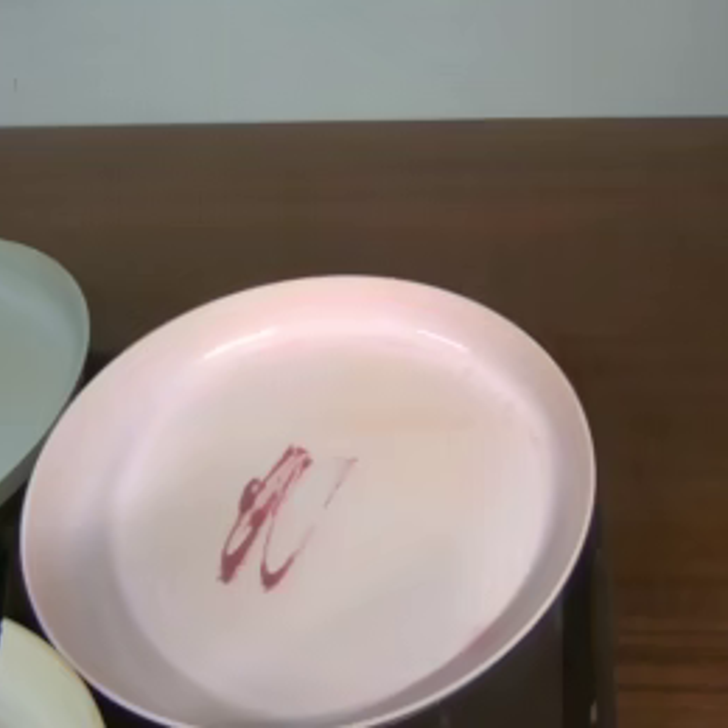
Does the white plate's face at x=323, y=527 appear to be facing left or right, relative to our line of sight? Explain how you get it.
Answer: Normal (right, down, forward): [-0.09, -0.69, -0.72]
Result: left
